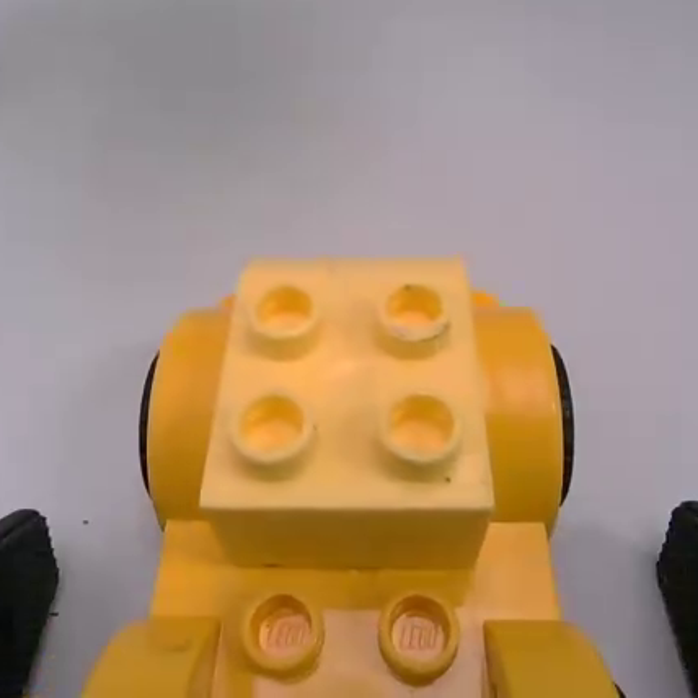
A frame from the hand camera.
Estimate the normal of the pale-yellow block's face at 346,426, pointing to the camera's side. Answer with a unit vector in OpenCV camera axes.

x=-0.03, y=-0.55, z=-0.84

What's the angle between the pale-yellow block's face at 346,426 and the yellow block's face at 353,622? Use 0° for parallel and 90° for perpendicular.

6°.

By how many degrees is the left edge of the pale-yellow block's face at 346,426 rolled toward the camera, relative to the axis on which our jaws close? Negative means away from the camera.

-1

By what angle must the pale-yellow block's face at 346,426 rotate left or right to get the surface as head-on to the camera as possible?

Turn it right by 2°.

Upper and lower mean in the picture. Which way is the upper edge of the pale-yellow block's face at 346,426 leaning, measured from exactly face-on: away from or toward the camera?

Away.

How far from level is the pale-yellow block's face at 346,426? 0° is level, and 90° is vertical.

3°.

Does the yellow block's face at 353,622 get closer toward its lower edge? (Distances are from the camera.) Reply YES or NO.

YES

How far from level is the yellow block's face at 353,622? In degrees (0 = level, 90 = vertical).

3°.

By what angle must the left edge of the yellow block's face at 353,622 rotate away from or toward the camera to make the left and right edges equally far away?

Turn it toward the camera by 1°.

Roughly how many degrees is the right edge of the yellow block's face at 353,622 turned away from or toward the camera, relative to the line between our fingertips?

Toward by 1°.

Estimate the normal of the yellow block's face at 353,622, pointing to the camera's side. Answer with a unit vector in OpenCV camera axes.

x=-0.03, y=-0.63, z=-0.77

